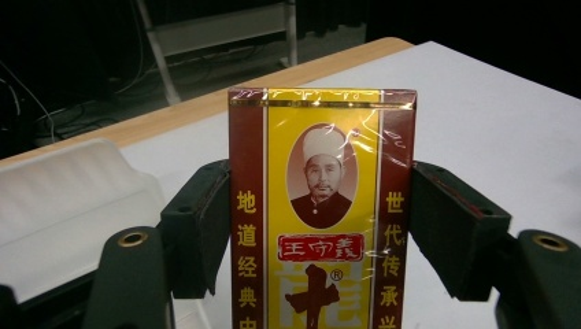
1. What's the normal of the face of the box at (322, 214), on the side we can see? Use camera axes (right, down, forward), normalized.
x=0.03, y=0.19, z=-0.98
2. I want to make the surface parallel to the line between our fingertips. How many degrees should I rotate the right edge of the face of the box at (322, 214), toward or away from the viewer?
Turn it toward the viewer by 2°
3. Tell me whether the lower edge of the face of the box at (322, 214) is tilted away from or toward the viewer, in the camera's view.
Away
